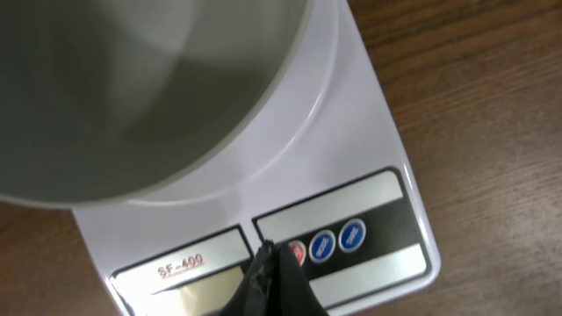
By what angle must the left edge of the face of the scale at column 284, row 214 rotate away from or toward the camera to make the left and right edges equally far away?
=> Turn it 1° toward the camera.
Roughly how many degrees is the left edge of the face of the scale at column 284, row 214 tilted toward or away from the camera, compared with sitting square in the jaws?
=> 2° away.
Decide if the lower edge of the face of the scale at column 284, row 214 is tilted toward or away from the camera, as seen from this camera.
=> Away.
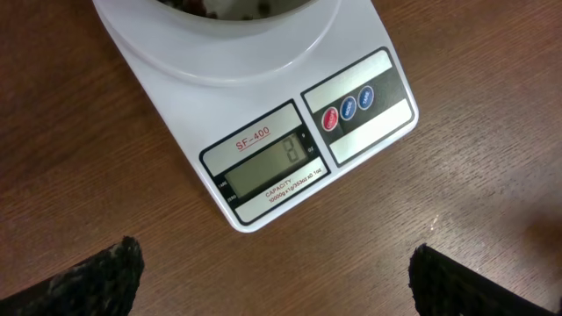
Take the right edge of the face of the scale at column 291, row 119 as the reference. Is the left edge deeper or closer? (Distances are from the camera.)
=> Closer.
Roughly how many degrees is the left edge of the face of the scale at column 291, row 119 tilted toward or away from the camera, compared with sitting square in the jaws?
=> 13° toward.
